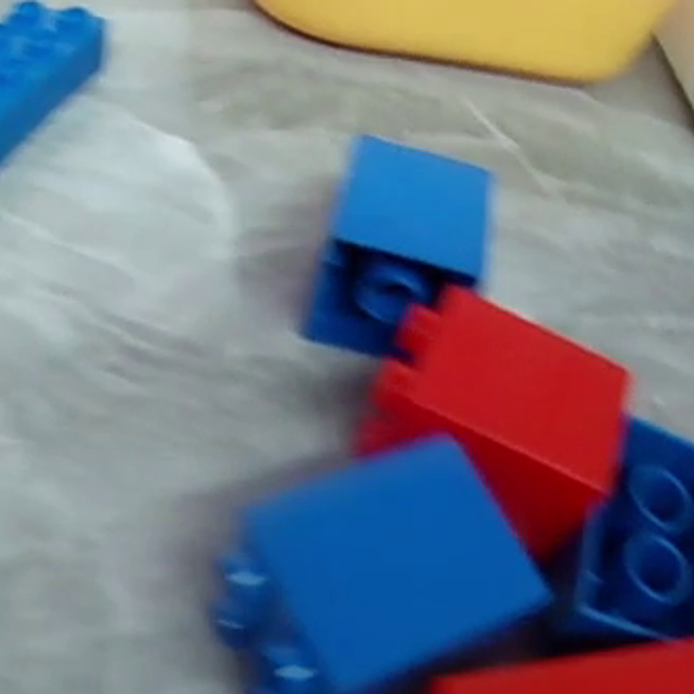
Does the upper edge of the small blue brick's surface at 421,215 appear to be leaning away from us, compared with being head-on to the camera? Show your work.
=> Normal (right, down, forward): x=0.21, y=-0.65, z=-0.73
Result: yep
